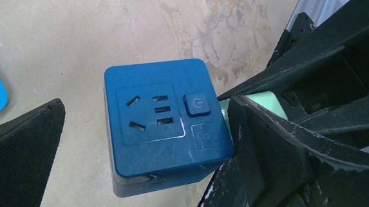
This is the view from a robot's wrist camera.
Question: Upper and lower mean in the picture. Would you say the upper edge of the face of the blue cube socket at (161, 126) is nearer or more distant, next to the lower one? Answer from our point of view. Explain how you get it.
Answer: Normal (right, down, forward): [0.25, -0.40, -0.88]
Result: More distant.

